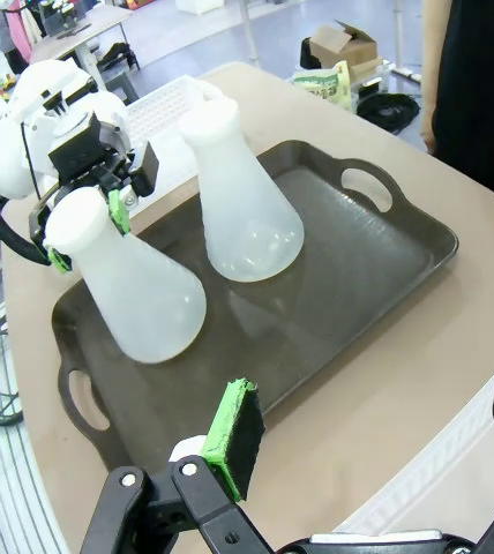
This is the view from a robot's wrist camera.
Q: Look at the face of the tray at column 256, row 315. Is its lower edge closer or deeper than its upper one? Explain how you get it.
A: Normal (right, down, forward): [-0.30, -0.60, -0.74]
Result: closer
